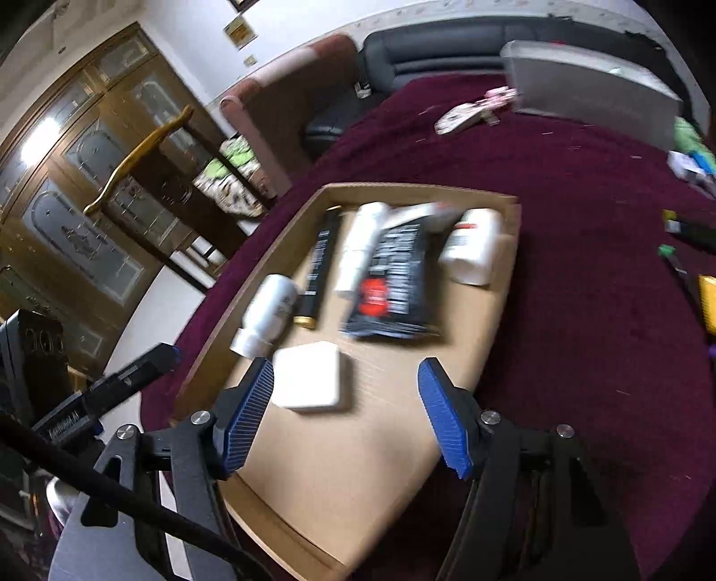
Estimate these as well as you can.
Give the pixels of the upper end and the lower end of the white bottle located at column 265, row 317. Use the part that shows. column 287, row 276 and column 245, row 358
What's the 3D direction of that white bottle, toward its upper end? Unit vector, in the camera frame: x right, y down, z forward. (0.40, -0.86, 0.30)
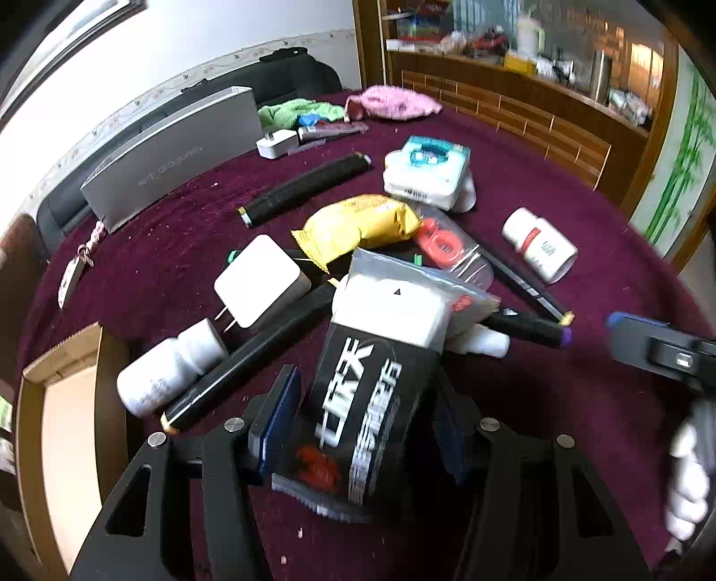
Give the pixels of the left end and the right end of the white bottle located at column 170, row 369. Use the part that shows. column 124, row 405 and column 218, row 334
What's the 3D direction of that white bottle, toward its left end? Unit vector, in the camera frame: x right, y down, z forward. (-0.77, 0.52, -0.37)
